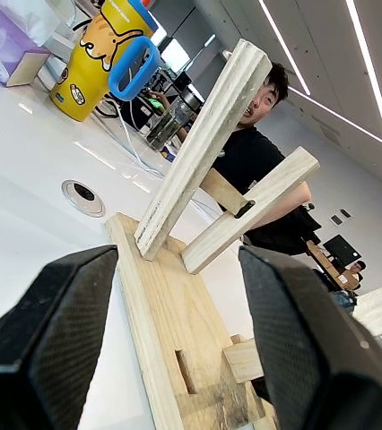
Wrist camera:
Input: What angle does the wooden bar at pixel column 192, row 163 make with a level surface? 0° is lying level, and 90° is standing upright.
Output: 72°
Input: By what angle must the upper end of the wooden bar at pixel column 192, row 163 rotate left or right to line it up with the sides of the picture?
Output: turn it left by 31°
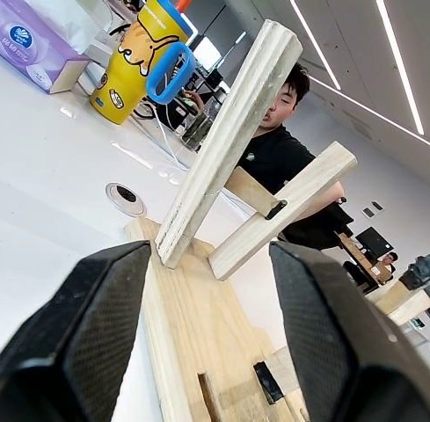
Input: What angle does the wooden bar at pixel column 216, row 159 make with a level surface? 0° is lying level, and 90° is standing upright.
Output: 74°
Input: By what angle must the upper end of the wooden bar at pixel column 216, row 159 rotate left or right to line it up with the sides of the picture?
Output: turn it left by 28°
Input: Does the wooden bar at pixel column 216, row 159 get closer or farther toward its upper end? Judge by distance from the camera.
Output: closer
